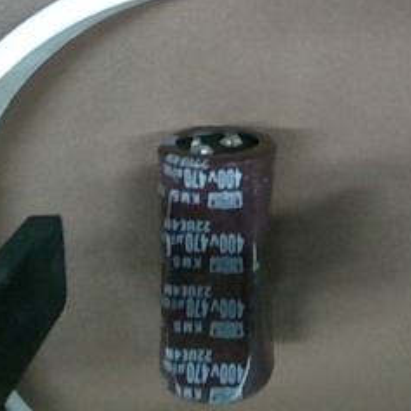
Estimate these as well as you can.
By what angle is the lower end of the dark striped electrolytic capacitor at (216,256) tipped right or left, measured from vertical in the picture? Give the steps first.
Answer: Ends: lower (213,404); upper (219,127)
Result: left by 1 deg
